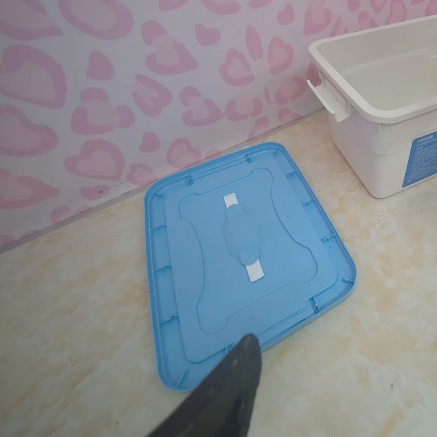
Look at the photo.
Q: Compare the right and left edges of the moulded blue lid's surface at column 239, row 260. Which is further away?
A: The left edge.
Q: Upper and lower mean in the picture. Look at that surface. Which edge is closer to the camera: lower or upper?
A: The lower edge.
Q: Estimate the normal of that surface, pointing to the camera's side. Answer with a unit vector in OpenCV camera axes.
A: (-0.36, -0.60, -0.71)
